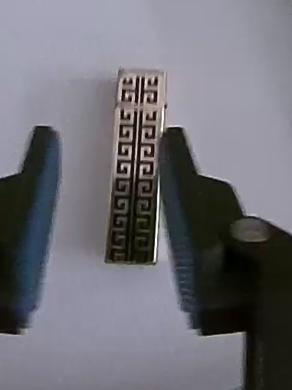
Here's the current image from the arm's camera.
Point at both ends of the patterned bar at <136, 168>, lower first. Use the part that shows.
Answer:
<127, 265> and <144, 70>
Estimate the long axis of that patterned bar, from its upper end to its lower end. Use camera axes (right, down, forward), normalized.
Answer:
x=-0.08, y=1.00, z=-0.01
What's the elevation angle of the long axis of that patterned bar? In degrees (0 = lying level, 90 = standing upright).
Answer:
0 degrees
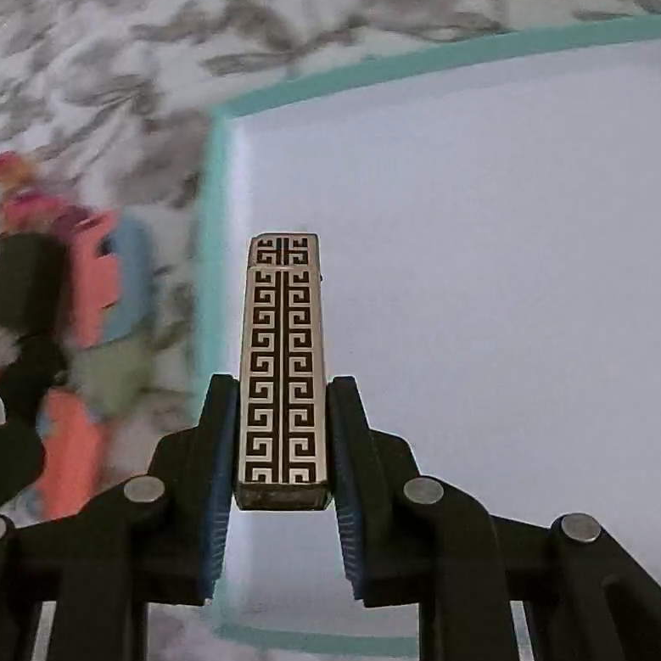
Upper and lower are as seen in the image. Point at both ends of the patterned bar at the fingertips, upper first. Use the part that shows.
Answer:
<287, 231> and <282, 511>
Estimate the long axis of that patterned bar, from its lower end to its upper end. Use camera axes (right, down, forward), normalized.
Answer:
x=-0.04, y=-0.79, z=0.61
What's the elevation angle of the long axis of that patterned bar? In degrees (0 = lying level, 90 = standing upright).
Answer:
23 degrees
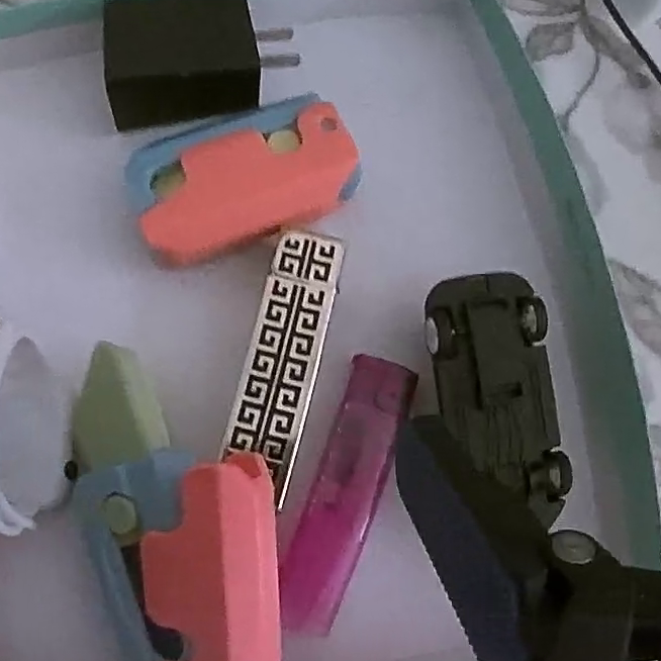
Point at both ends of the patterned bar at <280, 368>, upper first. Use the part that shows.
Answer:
<307, 231> and <250, 503>
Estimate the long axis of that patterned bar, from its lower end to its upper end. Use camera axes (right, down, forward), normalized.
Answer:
x=0.17, y=-0.95, z=0.27
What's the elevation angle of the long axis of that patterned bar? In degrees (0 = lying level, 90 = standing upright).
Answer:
0 degrees
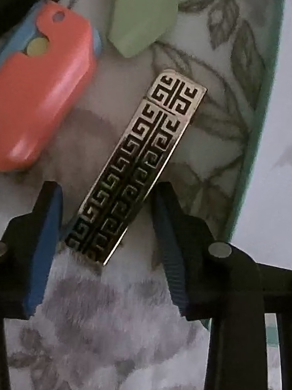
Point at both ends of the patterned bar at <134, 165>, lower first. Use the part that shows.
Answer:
<80, 253> and <184, 75>
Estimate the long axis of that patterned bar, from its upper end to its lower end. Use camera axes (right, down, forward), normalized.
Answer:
x=-0.50, y=0.86, z=0.07
